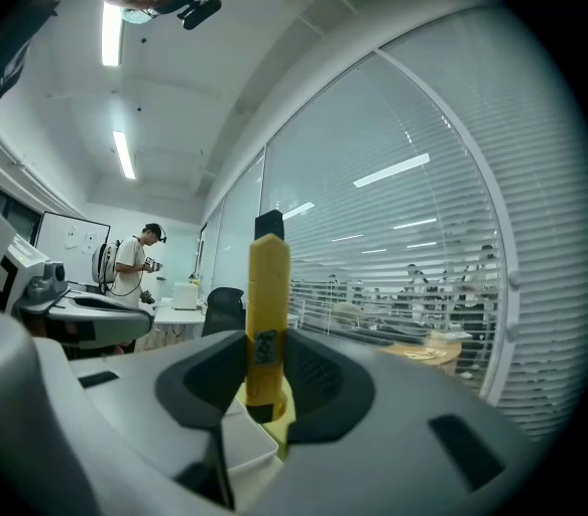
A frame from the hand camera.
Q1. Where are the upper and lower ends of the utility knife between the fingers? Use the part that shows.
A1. (x=271, y=210) and (x=262, y=422)

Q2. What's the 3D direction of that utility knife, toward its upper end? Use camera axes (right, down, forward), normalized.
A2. (0.03, -1.00, 0.07)

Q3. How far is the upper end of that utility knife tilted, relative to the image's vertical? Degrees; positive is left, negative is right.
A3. -2

